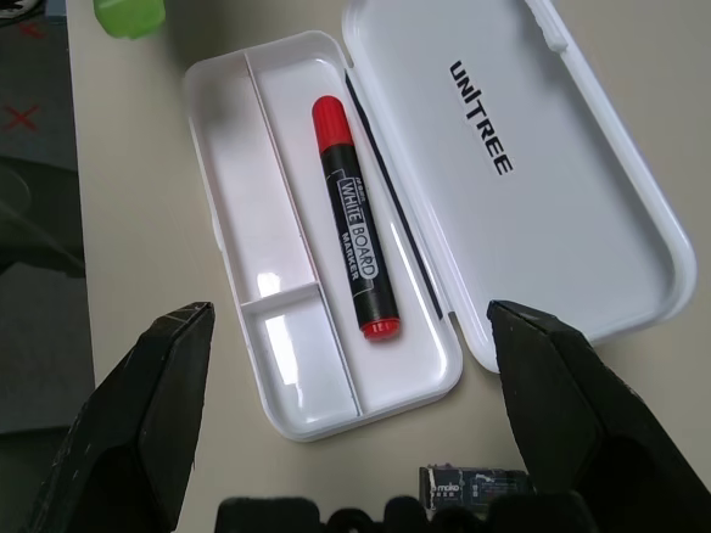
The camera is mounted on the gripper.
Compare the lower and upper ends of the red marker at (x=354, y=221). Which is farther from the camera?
the upper end
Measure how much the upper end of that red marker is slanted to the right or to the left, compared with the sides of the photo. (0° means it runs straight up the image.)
14° to the left
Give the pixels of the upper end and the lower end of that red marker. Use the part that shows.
(x=324, y=97) and (x=383, y=339)
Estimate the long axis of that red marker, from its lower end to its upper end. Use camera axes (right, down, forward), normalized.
(-0.22, -0.91, 0.34)
